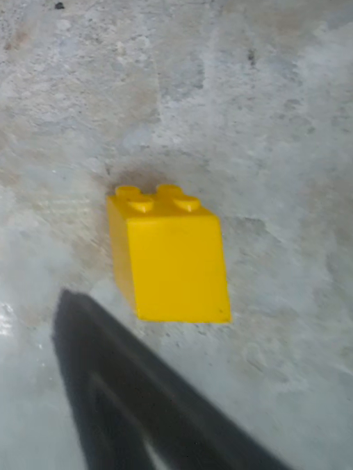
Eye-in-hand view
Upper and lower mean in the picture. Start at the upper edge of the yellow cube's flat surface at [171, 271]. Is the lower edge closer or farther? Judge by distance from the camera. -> Farther.
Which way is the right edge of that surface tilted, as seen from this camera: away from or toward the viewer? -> Away.
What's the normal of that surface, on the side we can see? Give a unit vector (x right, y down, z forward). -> x=0.32, y=0.31, z=-0.89
